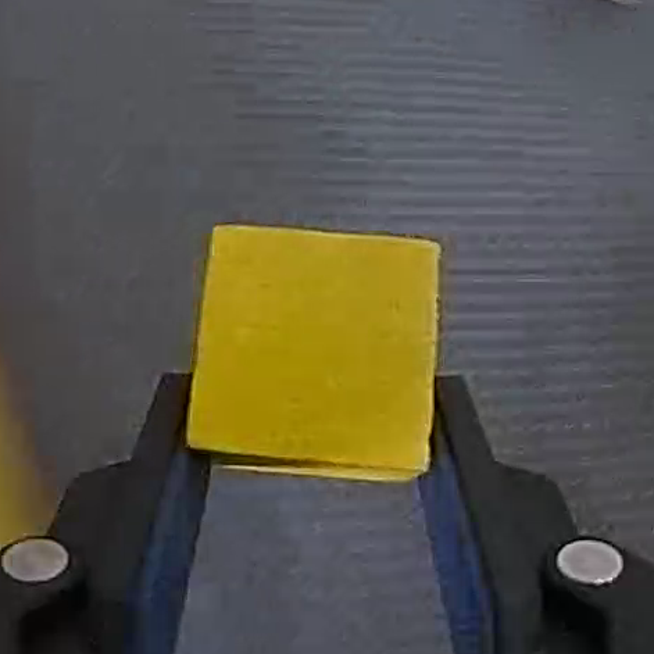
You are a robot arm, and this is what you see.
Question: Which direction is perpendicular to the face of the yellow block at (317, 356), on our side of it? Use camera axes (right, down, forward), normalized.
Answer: (0.02, -0.23, -0.97)

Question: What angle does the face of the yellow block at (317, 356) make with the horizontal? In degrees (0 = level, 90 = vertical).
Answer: 13 degrees.

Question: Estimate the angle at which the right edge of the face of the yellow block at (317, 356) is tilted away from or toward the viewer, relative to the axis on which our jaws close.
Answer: Toward the viewer by 1 degree.

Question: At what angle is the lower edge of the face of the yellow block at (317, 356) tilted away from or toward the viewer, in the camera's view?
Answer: Toward the viewer by 11 degrees.

